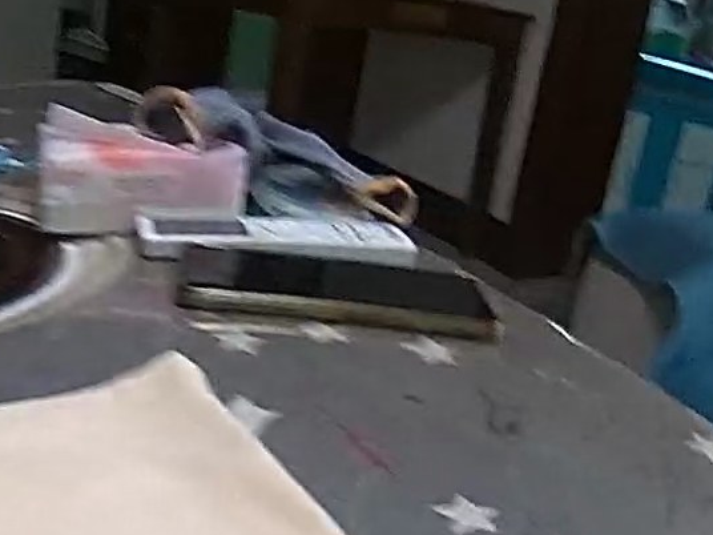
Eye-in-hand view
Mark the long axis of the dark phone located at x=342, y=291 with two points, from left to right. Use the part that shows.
x=180, y=278 and x=503, y=310
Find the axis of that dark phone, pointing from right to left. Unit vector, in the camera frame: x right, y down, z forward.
x=-0.98, y=-0.10, z=-0.19
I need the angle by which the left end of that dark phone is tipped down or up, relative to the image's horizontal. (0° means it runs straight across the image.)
up by 6 degrees
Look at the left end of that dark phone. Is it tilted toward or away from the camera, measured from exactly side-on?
toward the camera
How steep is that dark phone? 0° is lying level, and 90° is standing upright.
1 degree
